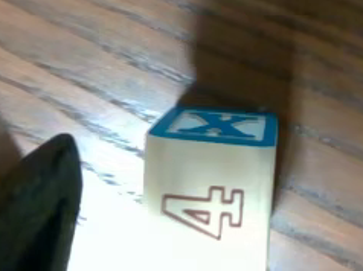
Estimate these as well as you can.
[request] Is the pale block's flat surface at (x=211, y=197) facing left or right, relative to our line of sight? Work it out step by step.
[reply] Normal (right, down, forward): (-0.20, 0.20, -0.96)
Result: Left.
